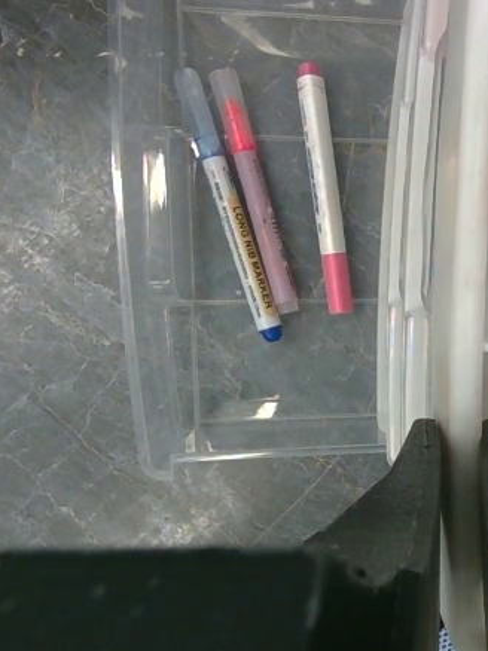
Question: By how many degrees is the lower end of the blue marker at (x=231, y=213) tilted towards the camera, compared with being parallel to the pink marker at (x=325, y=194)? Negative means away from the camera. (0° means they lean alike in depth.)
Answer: -1

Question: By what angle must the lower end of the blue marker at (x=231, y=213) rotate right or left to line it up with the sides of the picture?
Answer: turn it 19° left

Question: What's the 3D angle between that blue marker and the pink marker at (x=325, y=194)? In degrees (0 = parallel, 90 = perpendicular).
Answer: 10°

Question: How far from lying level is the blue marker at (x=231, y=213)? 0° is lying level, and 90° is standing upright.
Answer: 2°

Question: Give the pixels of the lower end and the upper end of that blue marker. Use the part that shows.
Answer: (x=275, y=341) and (x=183, y=69)

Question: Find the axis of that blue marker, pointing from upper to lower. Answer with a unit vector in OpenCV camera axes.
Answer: x=0.31, y=0.95, z=0.06

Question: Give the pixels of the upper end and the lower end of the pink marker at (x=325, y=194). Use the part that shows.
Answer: (x=307, y=62) and (x=341, y=313)

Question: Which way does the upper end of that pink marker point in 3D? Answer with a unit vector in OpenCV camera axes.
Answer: x=-0.14, y=-0.99, z=-0.04

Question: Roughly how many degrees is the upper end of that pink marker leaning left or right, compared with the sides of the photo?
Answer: 8° left

